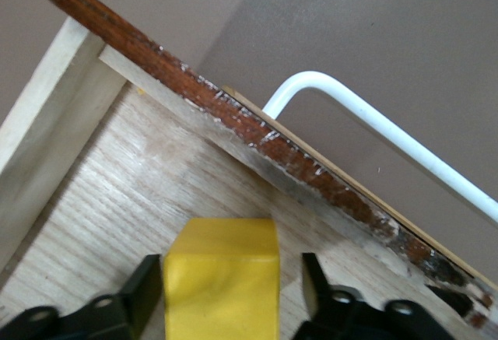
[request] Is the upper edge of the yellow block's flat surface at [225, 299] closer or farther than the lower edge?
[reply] closer
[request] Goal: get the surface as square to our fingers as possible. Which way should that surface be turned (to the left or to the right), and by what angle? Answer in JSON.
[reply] {"turn": "right", "degrees": 1}
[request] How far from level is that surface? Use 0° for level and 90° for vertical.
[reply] 4°
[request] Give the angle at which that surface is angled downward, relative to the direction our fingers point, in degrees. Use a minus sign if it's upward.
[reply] 0
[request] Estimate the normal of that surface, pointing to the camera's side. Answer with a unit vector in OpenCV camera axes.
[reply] x=-0.02, y=0.17, z=-0.98
